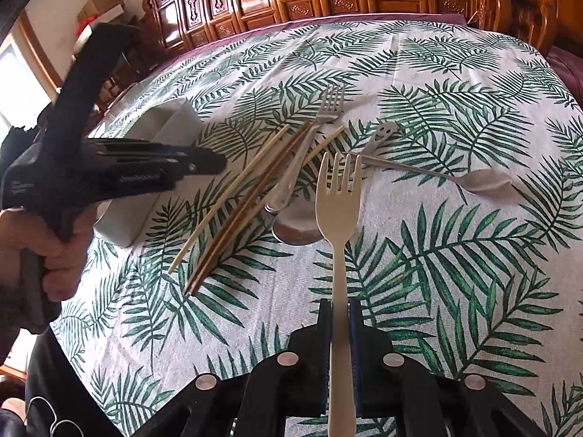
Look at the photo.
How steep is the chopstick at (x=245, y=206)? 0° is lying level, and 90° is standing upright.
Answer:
1°
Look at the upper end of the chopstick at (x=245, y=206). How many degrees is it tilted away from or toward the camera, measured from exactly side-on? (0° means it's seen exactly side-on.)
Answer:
22° away from the camera
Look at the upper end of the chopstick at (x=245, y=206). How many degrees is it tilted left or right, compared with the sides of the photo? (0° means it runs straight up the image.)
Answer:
35° right
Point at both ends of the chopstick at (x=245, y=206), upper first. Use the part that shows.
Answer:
(x=310, y=122) and (x=189, y=296)
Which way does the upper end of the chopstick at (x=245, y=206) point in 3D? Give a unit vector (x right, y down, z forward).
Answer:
[0.49, -0.79, 0.37]
